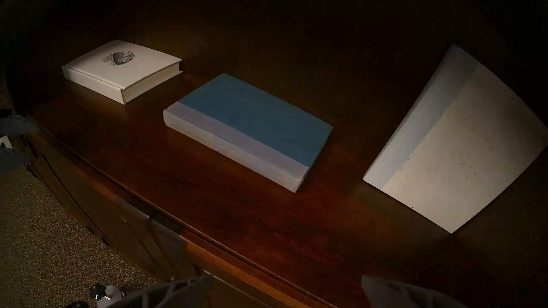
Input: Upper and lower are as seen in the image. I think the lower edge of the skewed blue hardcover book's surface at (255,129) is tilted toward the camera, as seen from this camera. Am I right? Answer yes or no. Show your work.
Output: Normal (right, down, forward): (0.19, -0.71, -0.68)
Result: yes
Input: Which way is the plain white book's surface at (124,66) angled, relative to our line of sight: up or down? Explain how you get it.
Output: Normal (right, down, forward): (0.21, -0.71, -0.67)
Result: up
